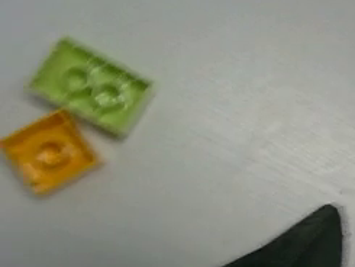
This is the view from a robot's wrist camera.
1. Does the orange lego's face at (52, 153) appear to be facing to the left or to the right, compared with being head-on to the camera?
to the left
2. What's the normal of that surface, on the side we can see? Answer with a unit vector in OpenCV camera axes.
x=-0.10, y=-0.12, z=-0.99
